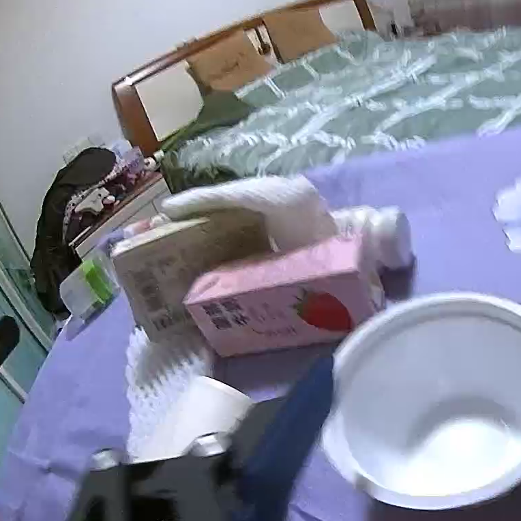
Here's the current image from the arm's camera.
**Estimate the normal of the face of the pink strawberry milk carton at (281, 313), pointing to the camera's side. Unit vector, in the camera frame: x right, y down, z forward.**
(-0.32, 0.54, -0.78)

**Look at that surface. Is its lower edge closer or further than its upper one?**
Further

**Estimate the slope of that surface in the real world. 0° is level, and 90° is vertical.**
85°

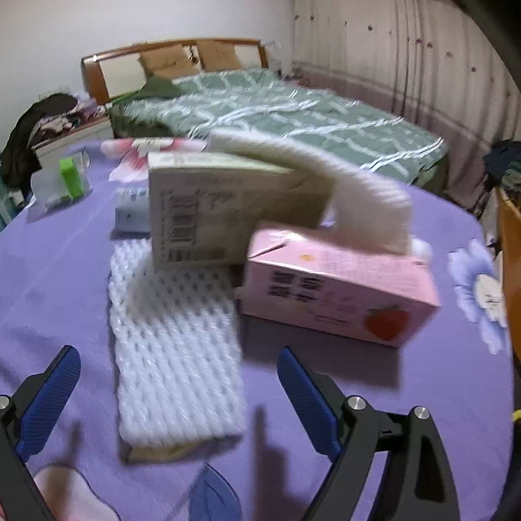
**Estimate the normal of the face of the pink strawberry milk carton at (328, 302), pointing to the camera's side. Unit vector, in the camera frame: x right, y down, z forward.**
(-0.15, 0.63, -0.76)

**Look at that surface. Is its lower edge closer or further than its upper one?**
Further

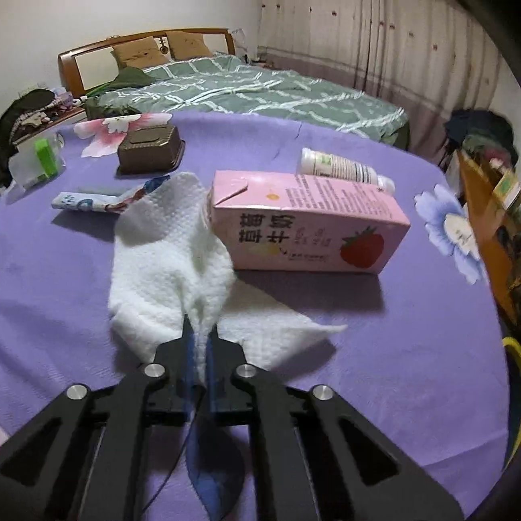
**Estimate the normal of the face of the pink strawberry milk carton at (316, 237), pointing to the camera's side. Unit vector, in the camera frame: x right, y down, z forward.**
(0.00, 0.74, -0.68)

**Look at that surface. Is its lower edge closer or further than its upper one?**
Further

